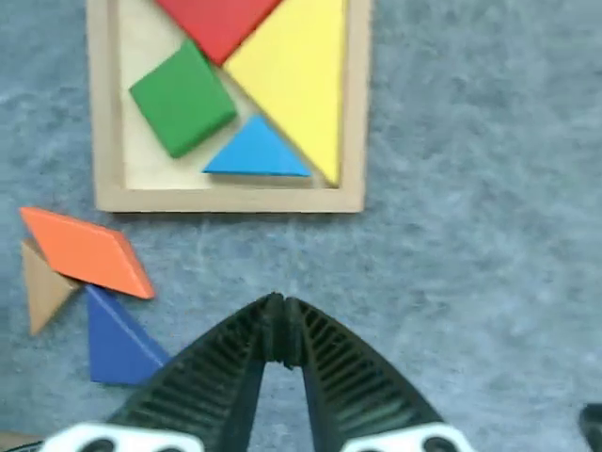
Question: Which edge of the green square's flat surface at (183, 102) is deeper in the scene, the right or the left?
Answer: Left

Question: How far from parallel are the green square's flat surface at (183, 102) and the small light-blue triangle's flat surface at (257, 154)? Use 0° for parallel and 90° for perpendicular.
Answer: 1 degree

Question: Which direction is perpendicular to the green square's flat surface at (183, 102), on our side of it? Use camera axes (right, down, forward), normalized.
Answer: x=-0.17, y=0.09, z=-0.98

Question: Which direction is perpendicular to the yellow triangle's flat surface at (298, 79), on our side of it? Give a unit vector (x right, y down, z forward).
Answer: x=-0.15, y=0.11, z=-0.98

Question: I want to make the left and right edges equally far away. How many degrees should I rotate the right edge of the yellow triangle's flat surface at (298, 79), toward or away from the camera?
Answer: Turn it away from the camera by 9 degrees

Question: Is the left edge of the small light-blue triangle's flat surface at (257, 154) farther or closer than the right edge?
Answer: Farther

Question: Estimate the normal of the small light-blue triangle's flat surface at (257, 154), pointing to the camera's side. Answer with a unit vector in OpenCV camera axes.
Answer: x=-0.16, y=0.11, z=-0.98

